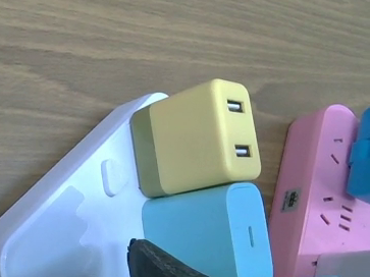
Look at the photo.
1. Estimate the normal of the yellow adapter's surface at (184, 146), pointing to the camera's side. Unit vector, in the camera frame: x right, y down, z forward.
(-0.55, -0.05, -0.83)
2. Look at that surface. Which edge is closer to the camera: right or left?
Right
